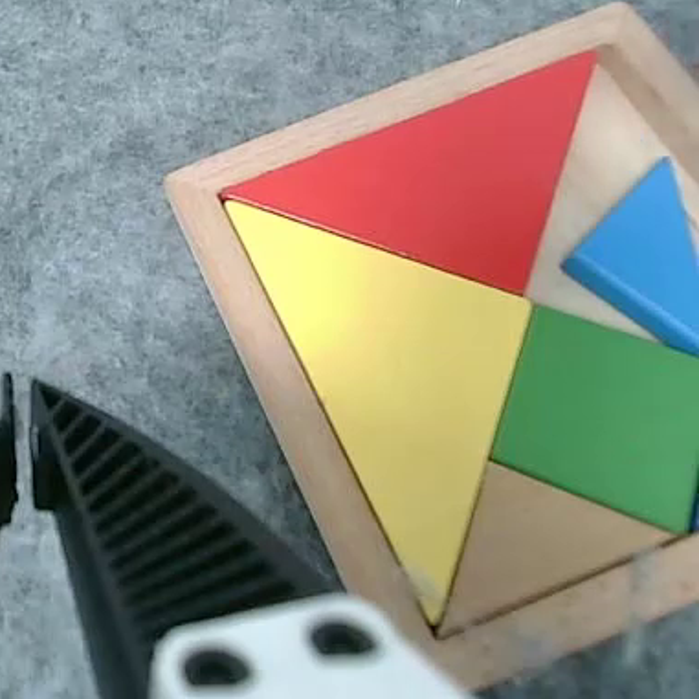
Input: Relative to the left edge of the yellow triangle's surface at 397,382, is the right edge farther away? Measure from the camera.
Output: yep
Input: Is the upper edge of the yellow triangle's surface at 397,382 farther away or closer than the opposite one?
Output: farther away
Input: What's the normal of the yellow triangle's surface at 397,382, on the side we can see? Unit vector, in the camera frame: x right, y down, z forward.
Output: [0.10, -0.32, -0.94]
